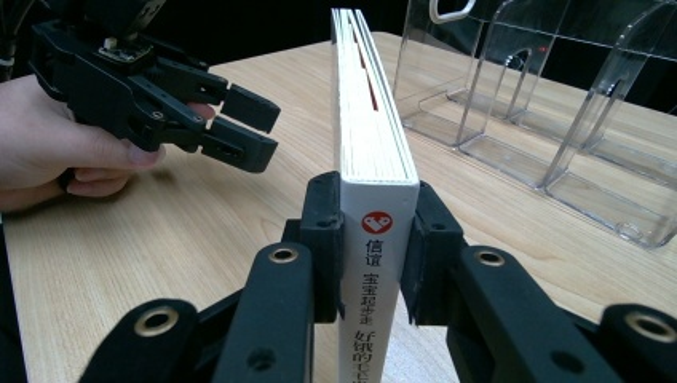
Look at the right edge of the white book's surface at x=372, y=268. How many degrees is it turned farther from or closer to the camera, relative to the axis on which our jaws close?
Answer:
2° farther.
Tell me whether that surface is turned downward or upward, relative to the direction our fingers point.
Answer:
Down.
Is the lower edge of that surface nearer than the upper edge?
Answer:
No.
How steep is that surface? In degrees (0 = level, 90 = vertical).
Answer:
82°.
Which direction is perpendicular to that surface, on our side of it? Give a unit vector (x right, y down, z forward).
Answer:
x=0.03, y=0.50, z=-0.86
